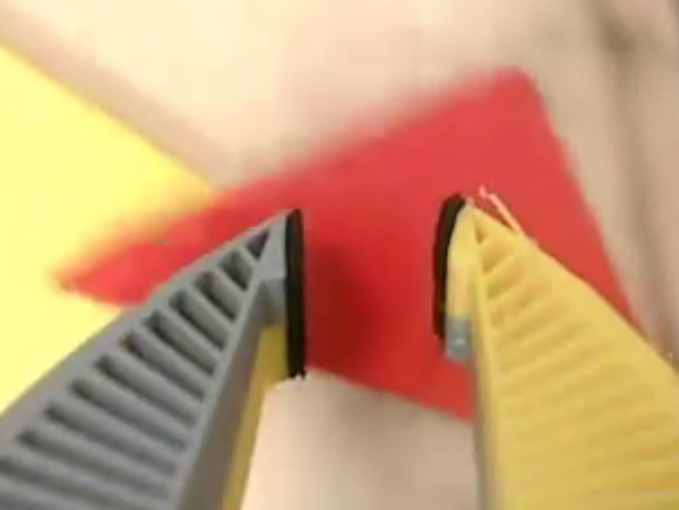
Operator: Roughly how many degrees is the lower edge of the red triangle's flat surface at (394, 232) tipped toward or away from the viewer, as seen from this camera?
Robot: away from the viewer by 4°
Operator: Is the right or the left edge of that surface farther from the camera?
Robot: the right edge
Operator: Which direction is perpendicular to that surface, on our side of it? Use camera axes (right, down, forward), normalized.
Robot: [0.17, 0.09, -0.98]
